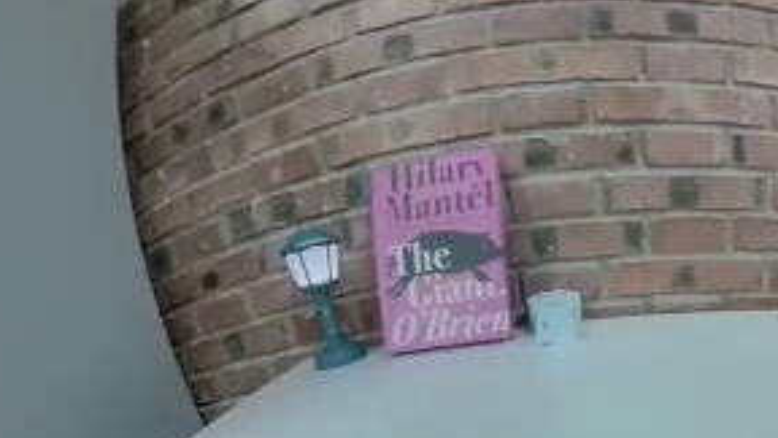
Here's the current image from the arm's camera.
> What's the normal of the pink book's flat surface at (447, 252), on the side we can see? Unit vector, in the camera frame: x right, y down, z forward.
x=-0.39, y=-0.32, z=-0.87
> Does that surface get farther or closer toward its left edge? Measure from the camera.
Farther.
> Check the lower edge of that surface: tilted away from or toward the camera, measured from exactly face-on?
Toward.
